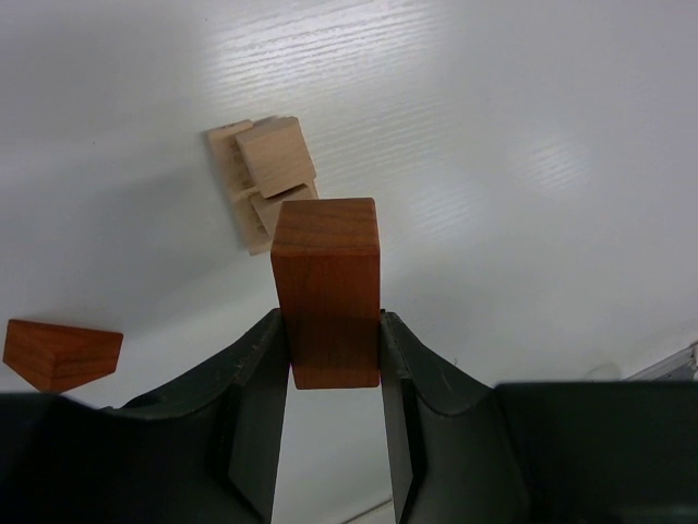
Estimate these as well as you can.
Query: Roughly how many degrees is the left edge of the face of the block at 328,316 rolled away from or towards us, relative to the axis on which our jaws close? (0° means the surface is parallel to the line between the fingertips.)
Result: Away by 1°
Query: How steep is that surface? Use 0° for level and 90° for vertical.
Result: 24°
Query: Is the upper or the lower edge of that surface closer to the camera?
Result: Upper
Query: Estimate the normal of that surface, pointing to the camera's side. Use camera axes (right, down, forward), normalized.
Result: [-0.03, 0.58, -0.81]
